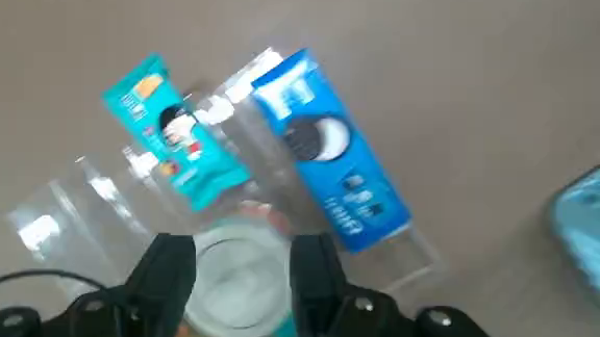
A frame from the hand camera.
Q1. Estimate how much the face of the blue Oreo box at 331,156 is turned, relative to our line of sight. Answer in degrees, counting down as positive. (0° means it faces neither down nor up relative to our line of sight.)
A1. 6

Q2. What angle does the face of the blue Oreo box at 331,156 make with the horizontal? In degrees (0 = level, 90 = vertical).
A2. 1°

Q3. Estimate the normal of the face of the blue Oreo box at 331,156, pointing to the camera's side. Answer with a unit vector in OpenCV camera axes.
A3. x=0.02, y=0.13, z=-0.99

